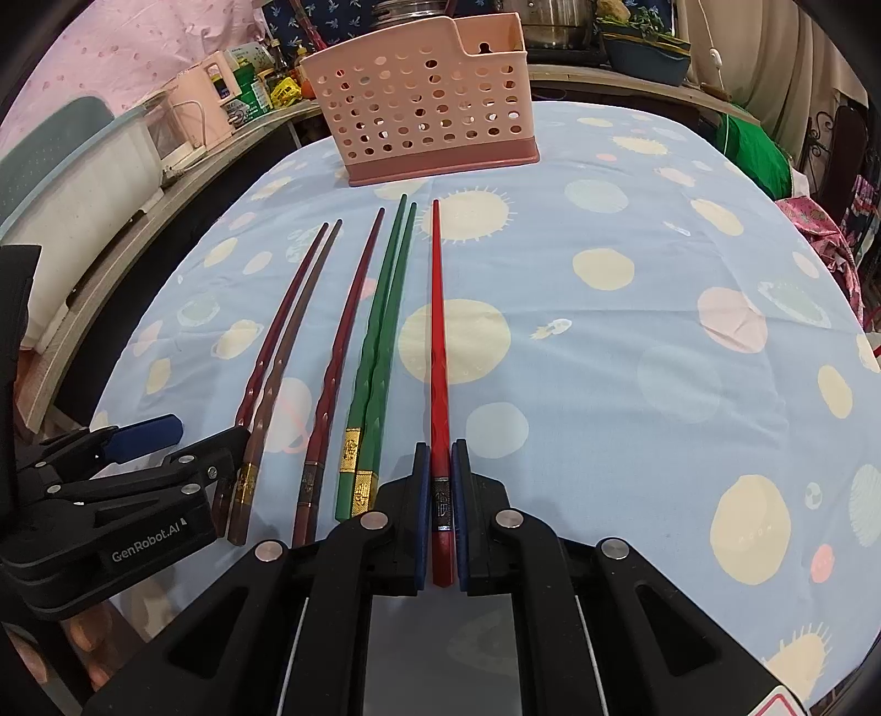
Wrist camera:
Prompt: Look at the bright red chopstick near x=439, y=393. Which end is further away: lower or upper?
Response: Upper

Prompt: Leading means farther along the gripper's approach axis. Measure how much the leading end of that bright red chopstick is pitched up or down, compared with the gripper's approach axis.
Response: Up by 39°

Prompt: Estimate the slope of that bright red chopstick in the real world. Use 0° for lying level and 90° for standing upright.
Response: 2°

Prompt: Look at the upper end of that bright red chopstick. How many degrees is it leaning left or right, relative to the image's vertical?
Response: Left by 1°

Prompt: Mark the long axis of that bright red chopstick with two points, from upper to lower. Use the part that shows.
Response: x=435, y=199 and x=444, y=586

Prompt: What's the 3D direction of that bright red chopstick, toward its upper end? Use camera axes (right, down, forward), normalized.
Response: x=-0.02, y=-0.78, z=0.62

